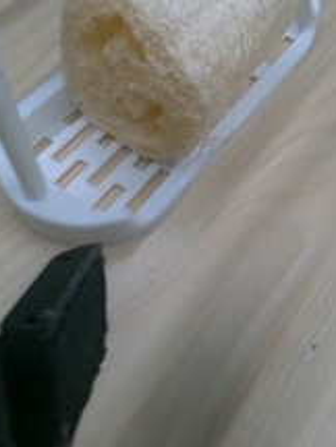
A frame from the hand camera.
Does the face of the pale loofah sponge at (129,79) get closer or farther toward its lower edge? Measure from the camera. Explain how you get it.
Normal (right, down, forward): [-0.54, 0.66, -0.52]
Result: farther
